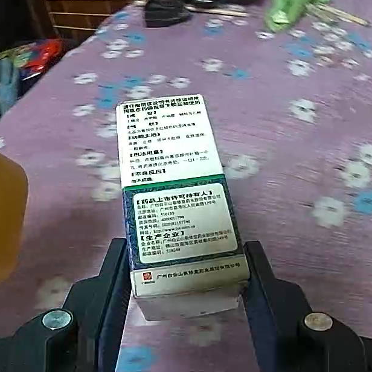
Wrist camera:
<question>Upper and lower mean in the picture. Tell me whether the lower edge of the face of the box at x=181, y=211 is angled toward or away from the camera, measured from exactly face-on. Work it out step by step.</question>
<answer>Normal (right, down, forward): [-0.01, -0.53, -0.85]
Result: toward</answer>
